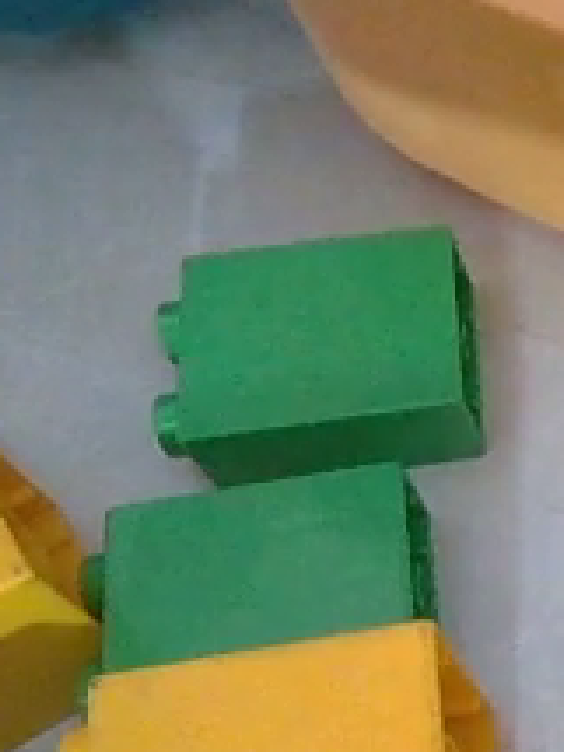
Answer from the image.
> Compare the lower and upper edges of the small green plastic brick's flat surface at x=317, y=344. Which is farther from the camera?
Upper
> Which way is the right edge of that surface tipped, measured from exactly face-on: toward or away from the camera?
Toward
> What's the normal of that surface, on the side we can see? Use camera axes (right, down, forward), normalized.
(-0.32, -0.53, -0.79)
